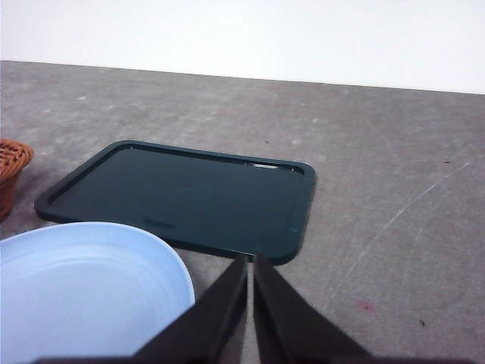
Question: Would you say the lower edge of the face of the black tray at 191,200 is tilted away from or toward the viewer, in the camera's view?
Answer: Toward.

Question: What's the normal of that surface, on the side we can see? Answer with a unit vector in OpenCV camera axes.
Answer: (-0.01, -0.84, -0.55)

